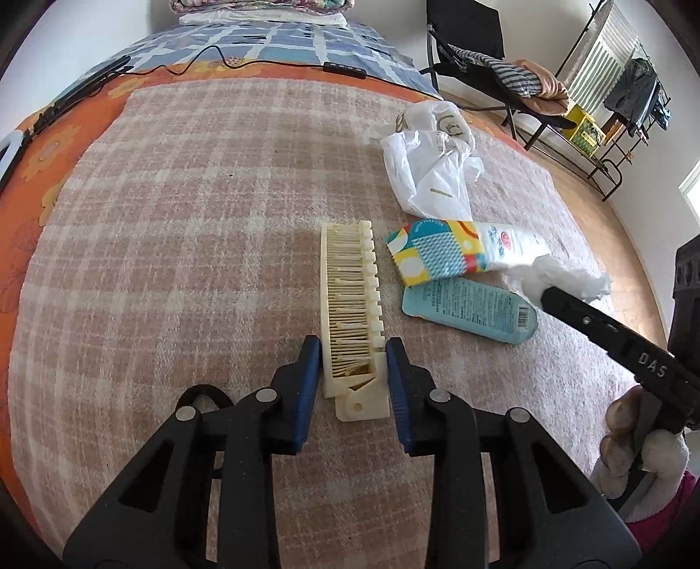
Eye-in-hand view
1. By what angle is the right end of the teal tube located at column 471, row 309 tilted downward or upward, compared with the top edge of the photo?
Down by 15 degrees
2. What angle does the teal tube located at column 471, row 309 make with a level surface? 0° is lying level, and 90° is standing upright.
6 degrees
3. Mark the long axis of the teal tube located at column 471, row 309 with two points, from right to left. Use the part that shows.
column 538, row 326 and column 403, row 291
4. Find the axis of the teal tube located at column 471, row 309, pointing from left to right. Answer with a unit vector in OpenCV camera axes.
[0.97, 0.25, 0.07]
